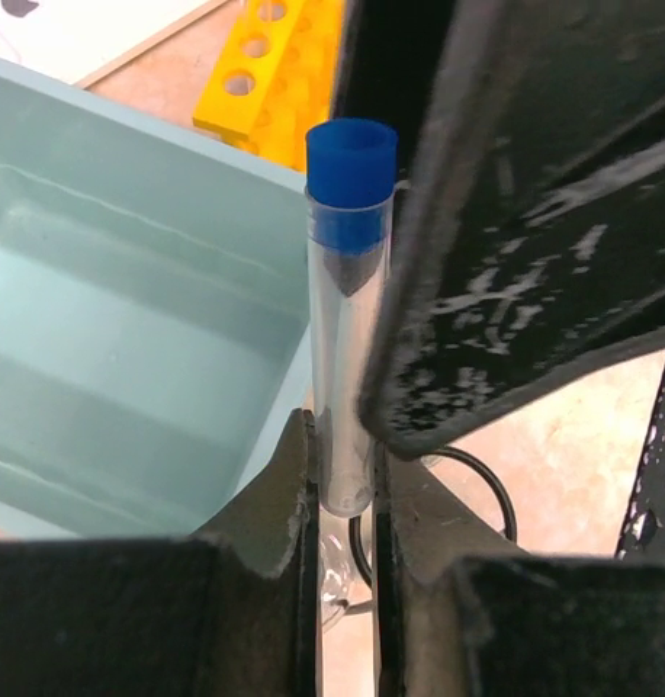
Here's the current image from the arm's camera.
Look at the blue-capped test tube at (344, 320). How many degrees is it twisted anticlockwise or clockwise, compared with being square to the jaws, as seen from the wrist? 3° clockwise
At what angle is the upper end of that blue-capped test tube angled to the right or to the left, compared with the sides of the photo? 3° to the right
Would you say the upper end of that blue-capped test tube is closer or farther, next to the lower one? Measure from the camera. Closer
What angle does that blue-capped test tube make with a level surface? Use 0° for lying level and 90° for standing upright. 56°
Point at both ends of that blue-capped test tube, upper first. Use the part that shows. (354, 119) and (334, 517)
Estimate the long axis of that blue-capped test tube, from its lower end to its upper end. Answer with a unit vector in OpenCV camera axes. [0.03, -0.77, -0.64]
